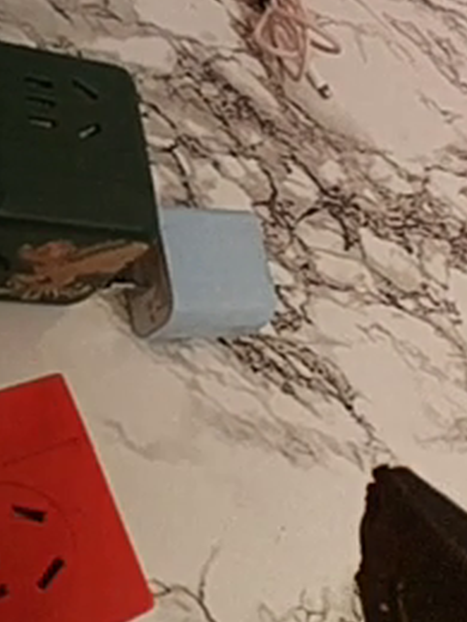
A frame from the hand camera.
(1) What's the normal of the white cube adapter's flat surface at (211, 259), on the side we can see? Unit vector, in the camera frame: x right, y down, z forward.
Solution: (0.57, -0.34, -0.75)
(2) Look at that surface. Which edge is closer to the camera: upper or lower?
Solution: The lower edge
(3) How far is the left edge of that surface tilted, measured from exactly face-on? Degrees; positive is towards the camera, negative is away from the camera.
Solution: 37
